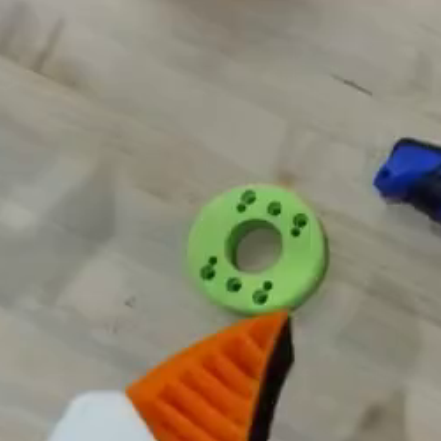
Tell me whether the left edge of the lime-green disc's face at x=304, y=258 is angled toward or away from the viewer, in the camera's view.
Away
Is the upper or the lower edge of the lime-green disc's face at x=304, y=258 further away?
Upper
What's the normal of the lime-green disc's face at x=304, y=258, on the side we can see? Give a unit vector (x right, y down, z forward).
[-0.30, -0.32, -0.90]
